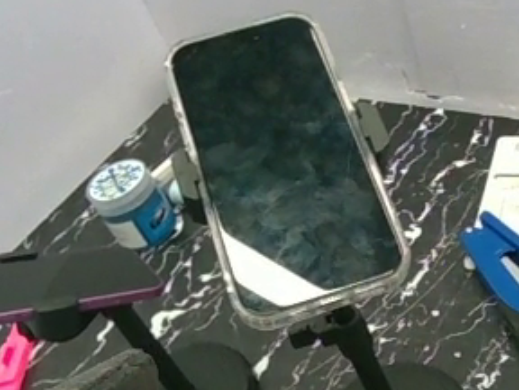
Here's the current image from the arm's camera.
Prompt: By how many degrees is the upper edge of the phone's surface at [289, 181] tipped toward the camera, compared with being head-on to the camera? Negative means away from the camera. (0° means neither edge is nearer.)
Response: -31

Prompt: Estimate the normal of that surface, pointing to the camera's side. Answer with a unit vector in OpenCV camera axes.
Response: (-0.15, -0.50, -0.85)

